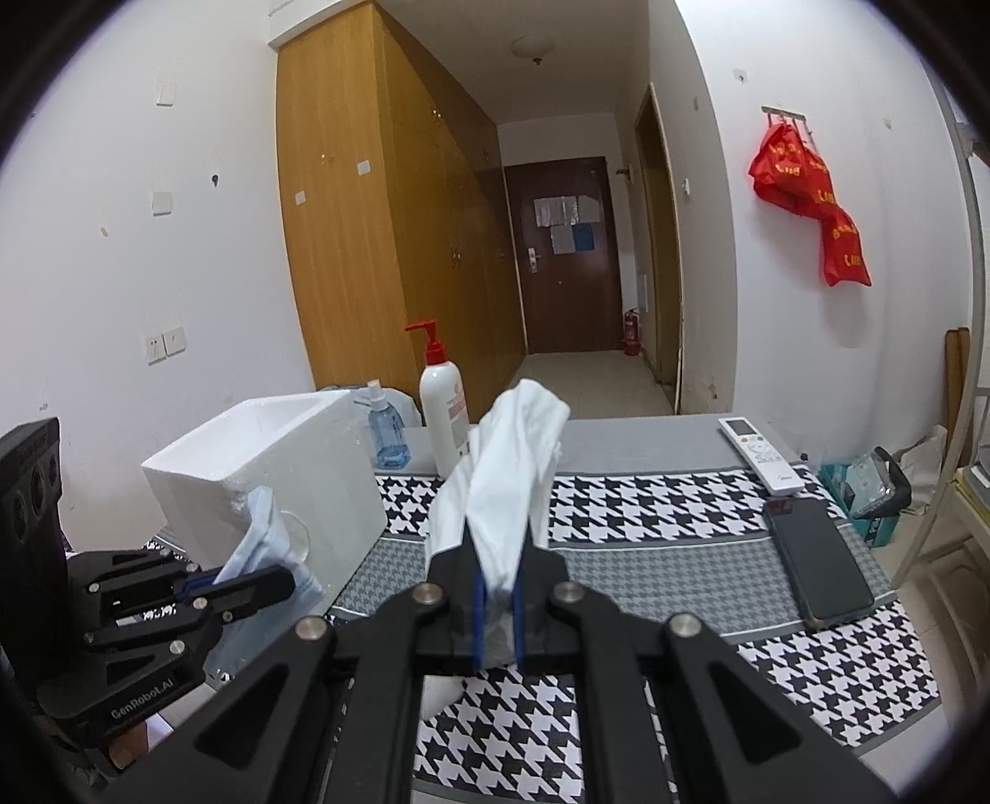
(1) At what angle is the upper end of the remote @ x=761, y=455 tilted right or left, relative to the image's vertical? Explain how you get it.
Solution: Ends: upper x=724, y=413; lower x=795, y=498
Result: left by 40 degrees
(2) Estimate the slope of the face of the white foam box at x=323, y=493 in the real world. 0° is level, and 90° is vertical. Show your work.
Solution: Normal (right, down, forward): [0.96, -0.04, -0.27]
Up: [-0.14, -0.93, -0.34]
Result: 90 degrees
